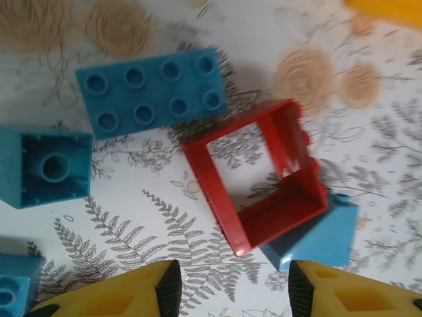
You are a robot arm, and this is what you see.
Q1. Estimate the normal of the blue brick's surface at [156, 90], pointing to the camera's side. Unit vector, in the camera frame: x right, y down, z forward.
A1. x=0.24, y=0.14, z=-0.96

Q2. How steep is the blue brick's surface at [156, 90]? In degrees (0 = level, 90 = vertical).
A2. 2 deg.

